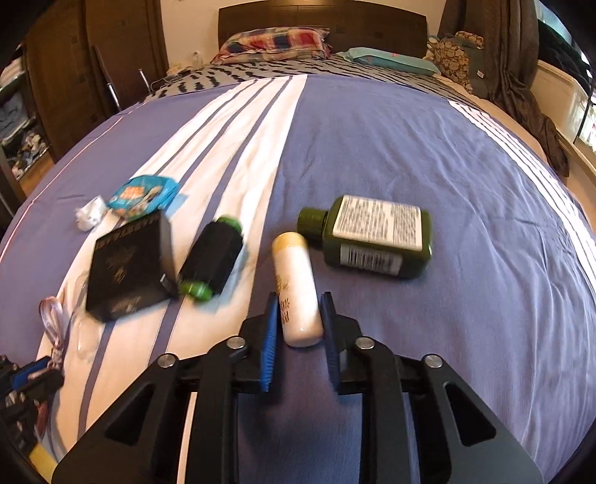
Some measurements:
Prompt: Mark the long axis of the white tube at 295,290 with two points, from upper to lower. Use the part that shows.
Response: 287,232 and 305,347

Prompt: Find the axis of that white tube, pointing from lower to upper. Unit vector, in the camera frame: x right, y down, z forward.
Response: x=-0.14, y=-0.73, z=0.66

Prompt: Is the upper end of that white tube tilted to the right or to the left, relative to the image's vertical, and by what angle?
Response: 9 degrees left

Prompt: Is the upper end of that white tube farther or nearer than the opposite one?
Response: farther

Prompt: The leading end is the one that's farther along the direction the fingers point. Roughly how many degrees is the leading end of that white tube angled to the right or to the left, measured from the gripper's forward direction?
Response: 10 degrees left

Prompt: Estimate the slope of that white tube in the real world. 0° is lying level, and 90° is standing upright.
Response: 2 degrees

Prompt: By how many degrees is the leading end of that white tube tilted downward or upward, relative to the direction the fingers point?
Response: 34 degrees up

